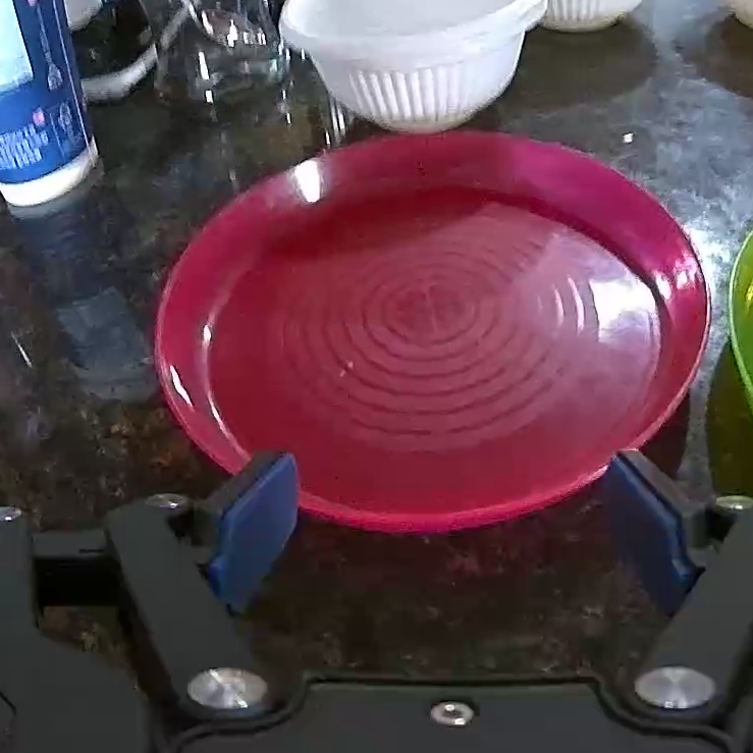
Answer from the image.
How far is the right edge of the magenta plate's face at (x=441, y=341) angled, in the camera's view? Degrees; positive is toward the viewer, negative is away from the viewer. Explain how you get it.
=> Normal (right, down, forward): [-0.13, -0.65, -0.75]
Result: 6
